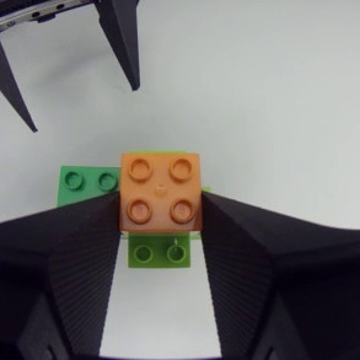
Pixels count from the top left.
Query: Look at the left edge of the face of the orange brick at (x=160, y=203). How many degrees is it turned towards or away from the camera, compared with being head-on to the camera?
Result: 0 degrees
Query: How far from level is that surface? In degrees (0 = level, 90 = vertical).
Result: 18 degrees
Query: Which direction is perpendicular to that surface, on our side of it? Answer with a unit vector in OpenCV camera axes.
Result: x=0.06, y=-0.21, z=-0.98
